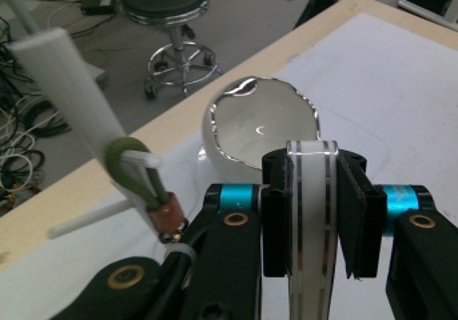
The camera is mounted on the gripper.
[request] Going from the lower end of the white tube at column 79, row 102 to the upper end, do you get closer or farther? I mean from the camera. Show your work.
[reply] Ends: upper column 33, row 34; lower column 117, row 158
Axis, lower to upper (right, down, forward): (-0.08, -0.58, -0.81)
Result: closer
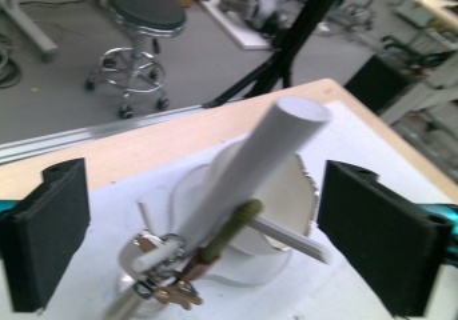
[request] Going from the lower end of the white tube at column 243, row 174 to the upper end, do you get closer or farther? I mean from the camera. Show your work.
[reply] Ends: upper column 311, row 97; lower column 180, row 247
Axis, lower to upper (right, down, forward): (0.44, -0.60, -0.66)
Result: closer
